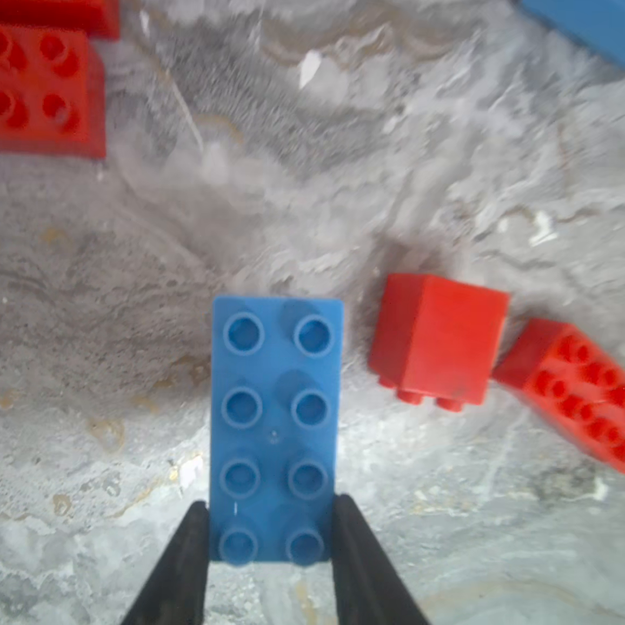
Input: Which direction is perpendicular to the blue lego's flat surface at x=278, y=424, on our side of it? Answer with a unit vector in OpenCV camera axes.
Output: (0.11, 0.07, -0.99)
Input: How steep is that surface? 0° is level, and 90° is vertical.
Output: 7°
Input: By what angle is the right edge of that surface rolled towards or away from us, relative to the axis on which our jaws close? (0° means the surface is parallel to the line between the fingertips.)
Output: 1° towards us
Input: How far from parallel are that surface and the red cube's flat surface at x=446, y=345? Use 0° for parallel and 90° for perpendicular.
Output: 6°
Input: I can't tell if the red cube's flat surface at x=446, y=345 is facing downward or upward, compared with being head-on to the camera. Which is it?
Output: Downward
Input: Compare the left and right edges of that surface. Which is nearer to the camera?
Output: The left edge
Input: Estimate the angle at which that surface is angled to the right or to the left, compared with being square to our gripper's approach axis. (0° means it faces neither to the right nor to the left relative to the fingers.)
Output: 4° to the right
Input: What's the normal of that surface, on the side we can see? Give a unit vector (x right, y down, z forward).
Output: (0.20, 0.12, -0.97)
